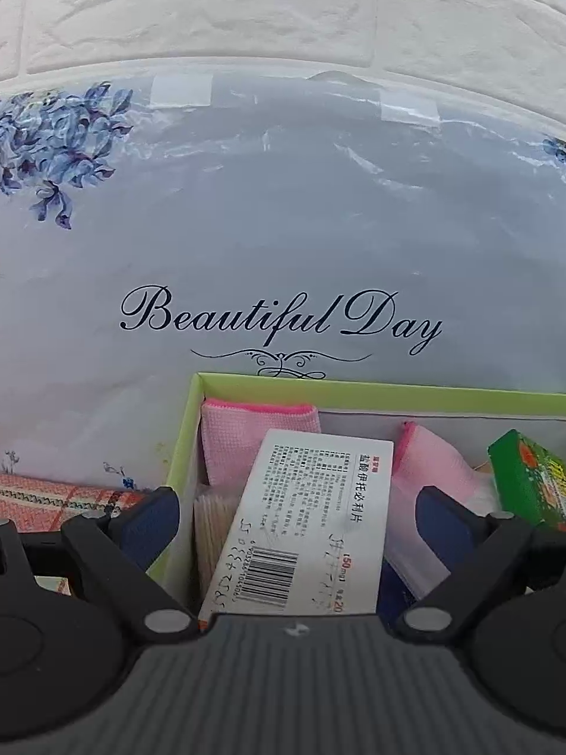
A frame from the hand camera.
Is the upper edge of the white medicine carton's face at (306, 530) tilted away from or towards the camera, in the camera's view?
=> away from the camera
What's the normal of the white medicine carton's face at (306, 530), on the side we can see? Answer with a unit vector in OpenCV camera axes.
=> x=-0.07, y=-0.79, z=-0.61
